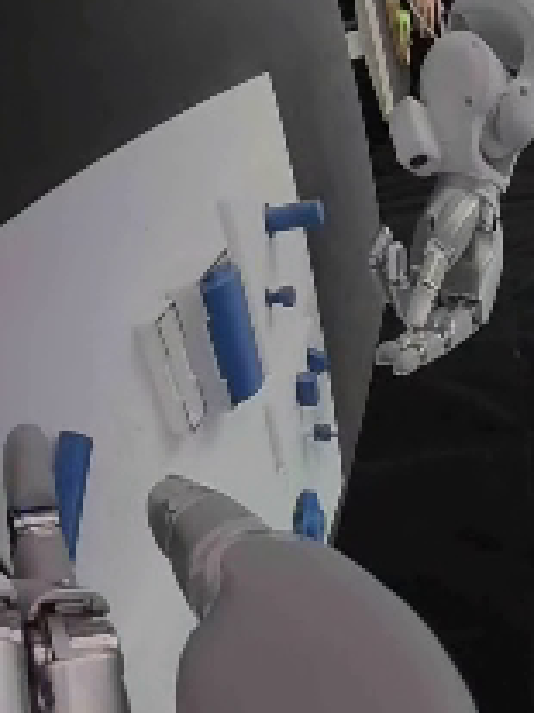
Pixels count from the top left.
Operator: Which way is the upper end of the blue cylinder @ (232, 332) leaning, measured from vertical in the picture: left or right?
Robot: Left
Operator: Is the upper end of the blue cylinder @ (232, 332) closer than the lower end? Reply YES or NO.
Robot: YES
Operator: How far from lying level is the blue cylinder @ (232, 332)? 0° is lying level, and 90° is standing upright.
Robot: 2°
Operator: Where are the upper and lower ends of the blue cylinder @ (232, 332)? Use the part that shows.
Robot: (215, 263) and (249, 400)
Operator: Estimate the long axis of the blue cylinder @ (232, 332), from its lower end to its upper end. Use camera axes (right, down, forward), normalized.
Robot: (-0.23, -0.88, -0.41)
